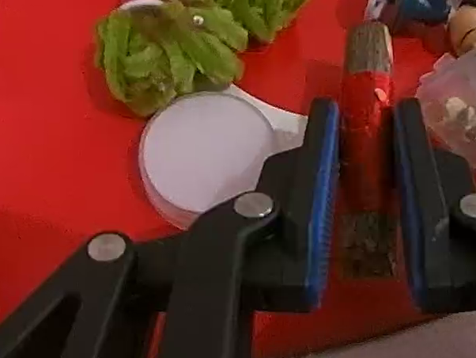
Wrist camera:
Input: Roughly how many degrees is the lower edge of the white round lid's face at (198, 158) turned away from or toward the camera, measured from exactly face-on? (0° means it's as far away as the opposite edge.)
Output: Toward the camera by 20 degrees.
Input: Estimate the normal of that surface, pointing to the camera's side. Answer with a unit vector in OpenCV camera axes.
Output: [-0.03, -0.29, -0.96]
